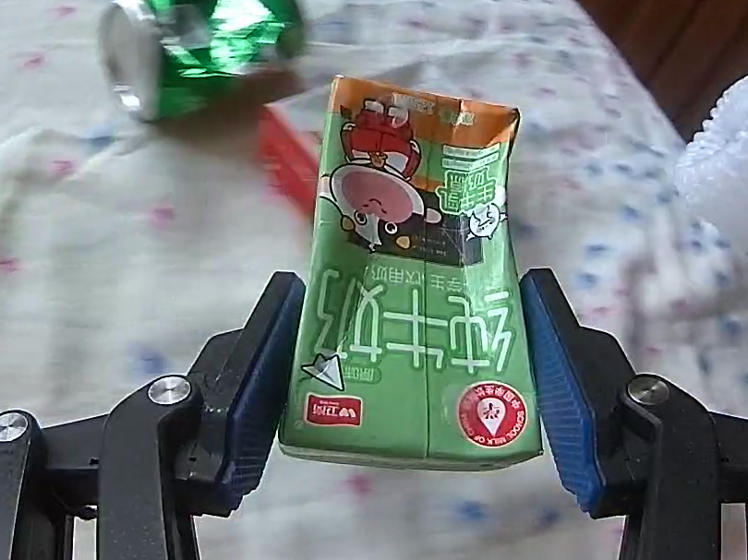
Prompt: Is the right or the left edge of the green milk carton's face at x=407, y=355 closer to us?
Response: Left.

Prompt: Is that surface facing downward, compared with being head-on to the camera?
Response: No.

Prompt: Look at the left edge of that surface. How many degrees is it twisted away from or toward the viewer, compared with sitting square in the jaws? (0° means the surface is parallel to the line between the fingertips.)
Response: Toward by 9 deg.

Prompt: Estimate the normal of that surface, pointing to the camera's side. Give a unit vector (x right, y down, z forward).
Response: x=0.12, y=-0.48, z=-0.87

